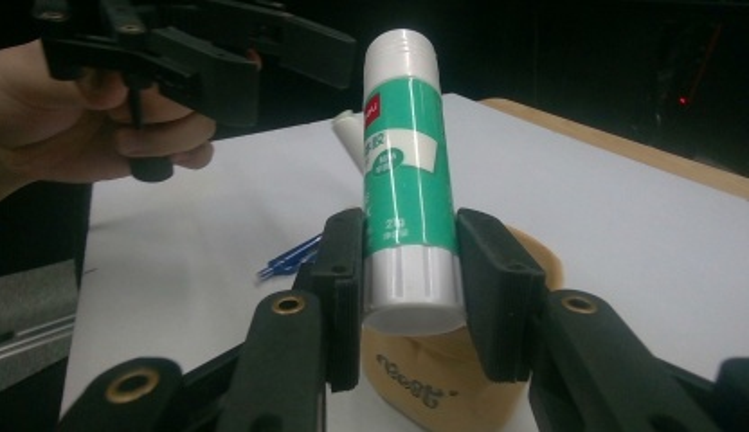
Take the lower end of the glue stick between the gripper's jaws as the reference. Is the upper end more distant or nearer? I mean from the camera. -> More distant.
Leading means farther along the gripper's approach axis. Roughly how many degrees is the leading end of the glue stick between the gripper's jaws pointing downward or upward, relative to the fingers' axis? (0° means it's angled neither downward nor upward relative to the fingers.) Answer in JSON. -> {"direction": "up", "degrees": 43}
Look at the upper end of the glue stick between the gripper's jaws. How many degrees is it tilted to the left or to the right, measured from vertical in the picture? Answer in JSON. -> {"direction": "left", "degrees": 2}
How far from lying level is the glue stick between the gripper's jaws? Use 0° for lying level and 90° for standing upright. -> 28°.
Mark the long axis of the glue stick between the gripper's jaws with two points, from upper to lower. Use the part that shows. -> <400, 29> and <411, 334>
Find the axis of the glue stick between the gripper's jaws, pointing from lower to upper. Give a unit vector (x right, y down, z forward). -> x=0.01, y=-0.88, z=0.48
